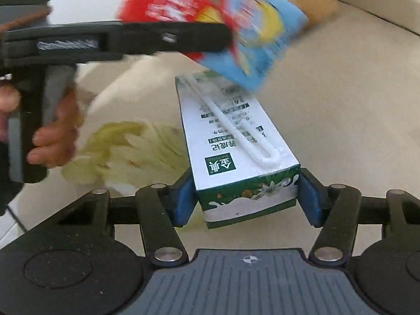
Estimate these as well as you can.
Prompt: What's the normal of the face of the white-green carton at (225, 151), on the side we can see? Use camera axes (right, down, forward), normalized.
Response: (-0.17, -0.59, -0.79)

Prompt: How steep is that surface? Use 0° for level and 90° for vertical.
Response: 19 deg

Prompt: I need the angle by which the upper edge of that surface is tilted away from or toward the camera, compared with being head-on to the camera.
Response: away by 38 deg

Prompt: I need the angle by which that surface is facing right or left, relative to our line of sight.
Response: left by 10 deg

